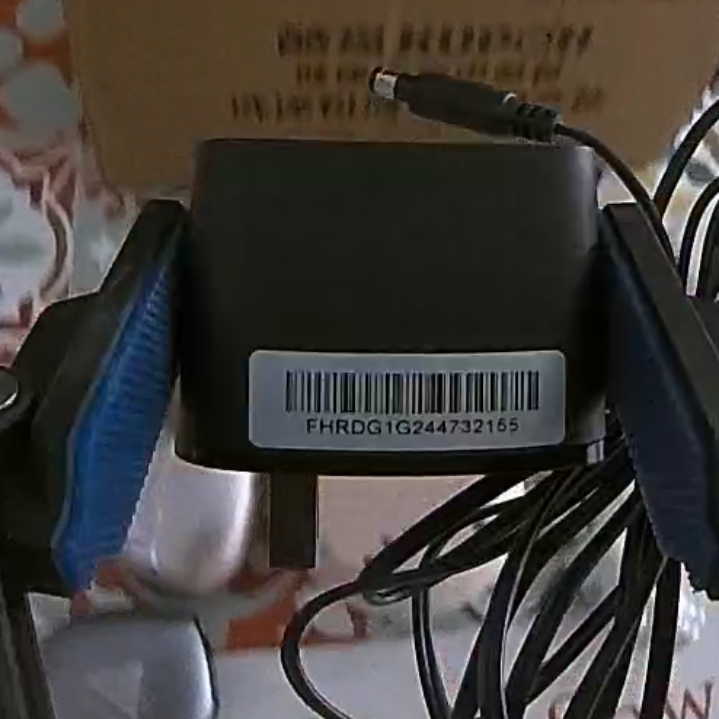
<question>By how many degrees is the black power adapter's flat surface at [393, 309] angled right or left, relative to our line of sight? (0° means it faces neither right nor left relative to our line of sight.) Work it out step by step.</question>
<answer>Normal (right, down, forward): x=0.00, y=-0.02, z=-1.00
Result: Right by 2°</answer>
